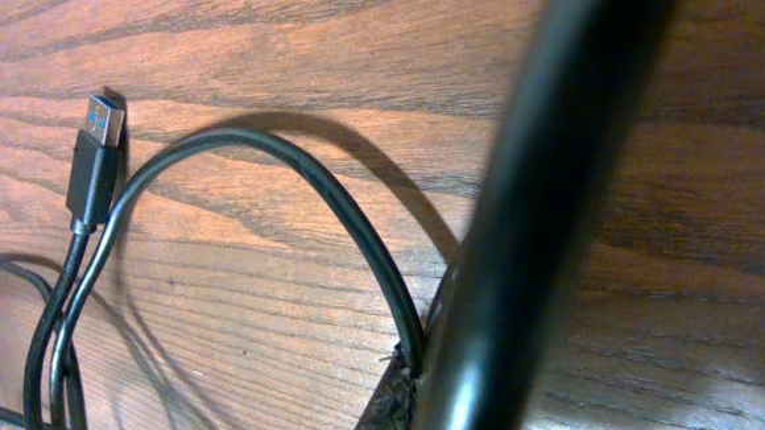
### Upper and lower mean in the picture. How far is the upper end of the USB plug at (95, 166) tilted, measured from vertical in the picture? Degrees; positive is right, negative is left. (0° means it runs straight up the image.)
11

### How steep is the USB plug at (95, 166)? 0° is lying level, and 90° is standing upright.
11 deg

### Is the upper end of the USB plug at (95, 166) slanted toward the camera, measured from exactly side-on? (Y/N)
Y

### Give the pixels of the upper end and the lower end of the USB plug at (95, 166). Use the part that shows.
(108, 98) and (82, 233)

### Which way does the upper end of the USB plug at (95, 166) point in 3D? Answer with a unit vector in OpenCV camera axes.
(0.38, -0.88, -0.29)

